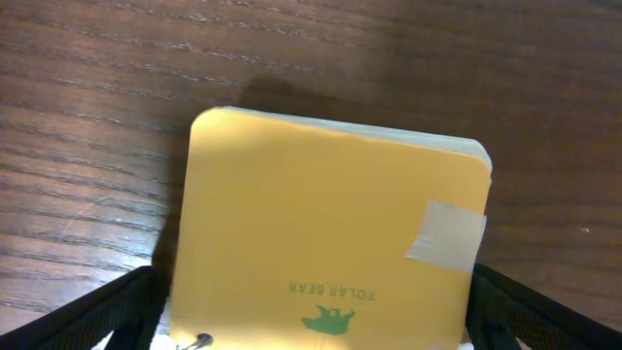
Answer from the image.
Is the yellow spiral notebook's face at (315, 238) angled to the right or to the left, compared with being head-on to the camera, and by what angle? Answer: 4 degrees right
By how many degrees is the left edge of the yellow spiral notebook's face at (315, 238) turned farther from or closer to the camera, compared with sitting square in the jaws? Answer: 3 degrees closer
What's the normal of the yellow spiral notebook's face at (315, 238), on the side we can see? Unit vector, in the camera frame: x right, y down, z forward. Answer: (0.06, 0.07, -1.00)
